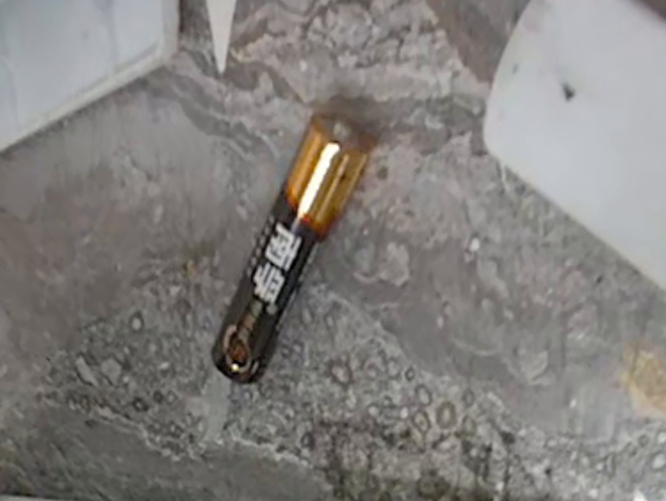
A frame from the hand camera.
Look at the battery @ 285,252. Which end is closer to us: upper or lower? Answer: Upper
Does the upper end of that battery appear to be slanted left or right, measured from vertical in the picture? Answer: Right
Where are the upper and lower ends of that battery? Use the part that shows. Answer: 349,119 and 225,376
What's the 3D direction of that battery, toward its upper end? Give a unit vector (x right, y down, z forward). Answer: (0.45, -0.79, -0.42)
